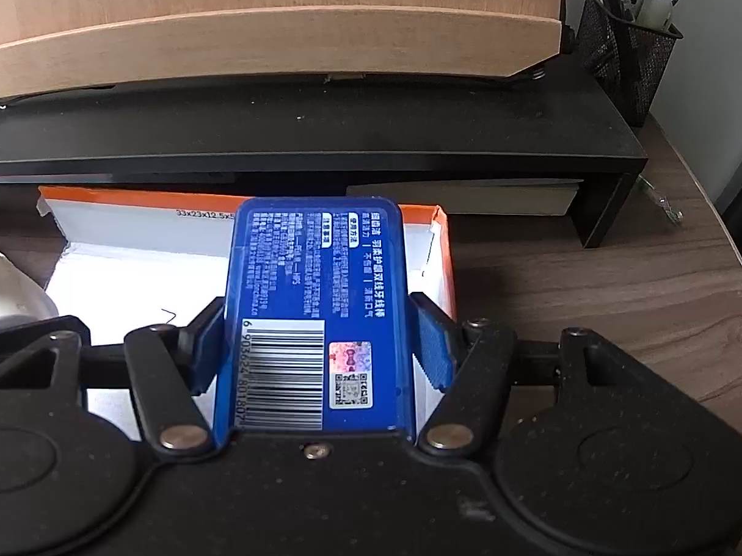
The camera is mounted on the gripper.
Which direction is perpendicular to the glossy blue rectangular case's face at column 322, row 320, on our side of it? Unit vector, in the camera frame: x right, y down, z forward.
(0.06, -0.41, -0.91)
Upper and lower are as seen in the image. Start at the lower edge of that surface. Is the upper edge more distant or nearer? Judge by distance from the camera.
more distant
